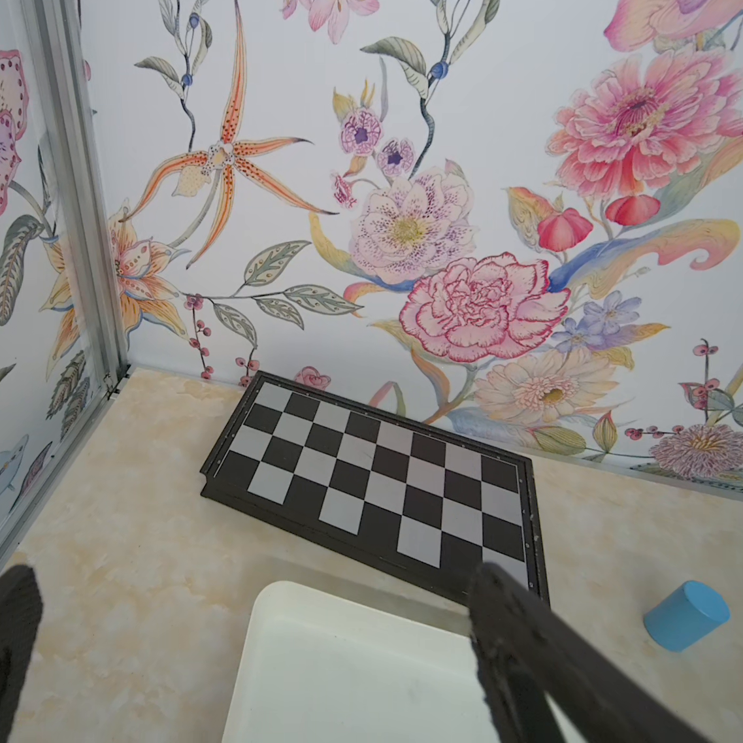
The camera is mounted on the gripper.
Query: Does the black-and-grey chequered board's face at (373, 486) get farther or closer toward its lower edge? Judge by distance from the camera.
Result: Closer
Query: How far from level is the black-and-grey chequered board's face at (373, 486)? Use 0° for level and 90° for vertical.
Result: 1 deg
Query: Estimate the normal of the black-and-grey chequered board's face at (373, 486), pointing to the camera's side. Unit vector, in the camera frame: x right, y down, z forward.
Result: x=0.21, y=-0.75, z=-0.63
